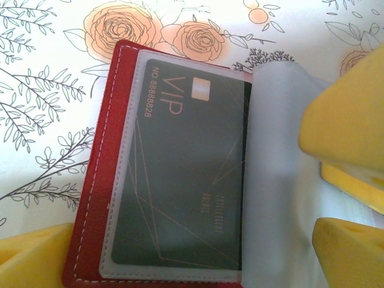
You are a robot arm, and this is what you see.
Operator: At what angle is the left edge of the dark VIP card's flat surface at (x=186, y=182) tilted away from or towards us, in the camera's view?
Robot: 8° towards us
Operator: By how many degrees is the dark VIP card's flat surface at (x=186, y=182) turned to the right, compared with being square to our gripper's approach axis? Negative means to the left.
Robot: 14
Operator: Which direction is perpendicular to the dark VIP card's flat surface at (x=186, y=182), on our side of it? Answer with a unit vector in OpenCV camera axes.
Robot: x=0.16, y=-0.23, z=-0.96
